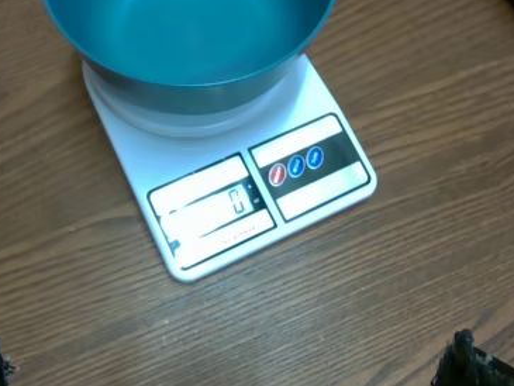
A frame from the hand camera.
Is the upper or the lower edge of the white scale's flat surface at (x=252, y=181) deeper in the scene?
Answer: The upper edge
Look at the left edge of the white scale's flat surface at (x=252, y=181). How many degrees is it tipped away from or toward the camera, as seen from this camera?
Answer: 8° toward the camera
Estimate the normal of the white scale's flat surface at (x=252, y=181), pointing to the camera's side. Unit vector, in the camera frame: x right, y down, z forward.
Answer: [0.15, -0.25, -0.96]
